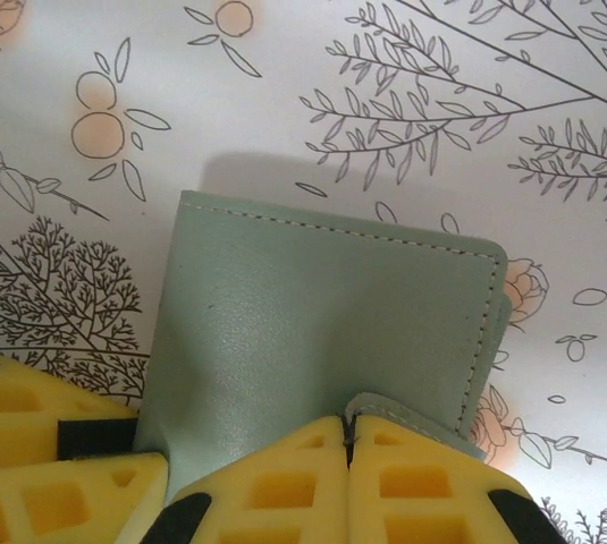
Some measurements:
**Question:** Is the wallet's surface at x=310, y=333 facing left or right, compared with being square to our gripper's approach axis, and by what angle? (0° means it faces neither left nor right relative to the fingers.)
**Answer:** left by 6°

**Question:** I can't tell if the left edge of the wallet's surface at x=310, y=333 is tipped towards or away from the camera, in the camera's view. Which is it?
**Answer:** away

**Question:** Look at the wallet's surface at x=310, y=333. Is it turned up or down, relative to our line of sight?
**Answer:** down

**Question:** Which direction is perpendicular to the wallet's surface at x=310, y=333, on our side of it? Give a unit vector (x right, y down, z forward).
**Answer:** [-0.18, 0.12, -0.98]

